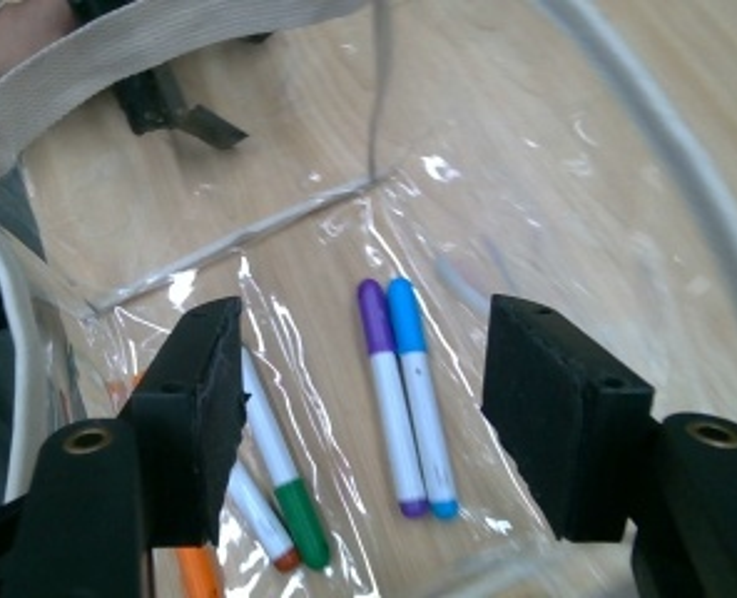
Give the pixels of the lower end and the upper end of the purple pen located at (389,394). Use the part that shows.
(414,517) and (366,280)
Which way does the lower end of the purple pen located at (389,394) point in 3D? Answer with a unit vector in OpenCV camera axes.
(0.19, 0.93, -0.32)
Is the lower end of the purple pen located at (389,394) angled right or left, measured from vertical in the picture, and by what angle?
Right by 11°.
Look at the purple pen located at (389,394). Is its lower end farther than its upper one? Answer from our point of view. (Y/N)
N
